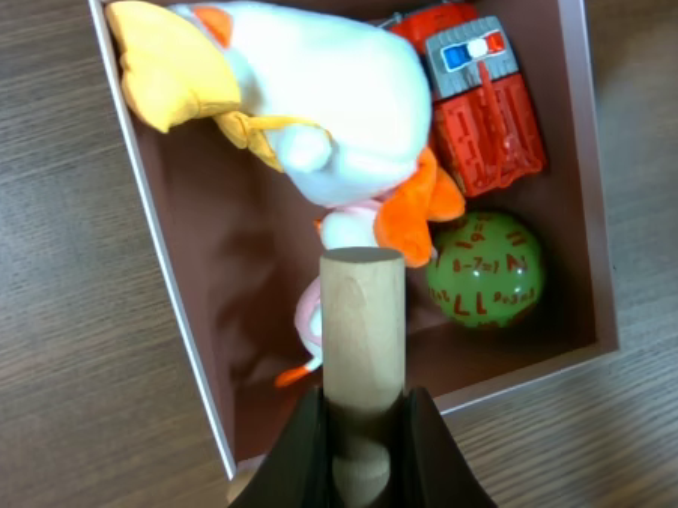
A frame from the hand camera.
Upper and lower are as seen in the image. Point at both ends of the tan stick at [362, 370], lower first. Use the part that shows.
[364, 507] and [360, 248]
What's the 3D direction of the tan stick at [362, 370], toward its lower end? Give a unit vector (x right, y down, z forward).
(0.02, 1.00, 0.08)
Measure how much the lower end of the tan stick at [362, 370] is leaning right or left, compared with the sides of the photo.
Right by 1°.
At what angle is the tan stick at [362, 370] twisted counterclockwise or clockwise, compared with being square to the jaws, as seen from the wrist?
Counterclockwise by 2°.
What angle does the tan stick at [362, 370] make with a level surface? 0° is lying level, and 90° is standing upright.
5°.
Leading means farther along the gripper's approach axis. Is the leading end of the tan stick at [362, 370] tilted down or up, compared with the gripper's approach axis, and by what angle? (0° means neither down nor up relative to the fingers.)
Up by 67°.
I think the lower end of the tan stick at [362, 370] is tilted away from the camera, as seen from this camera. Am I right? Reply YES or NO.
YES
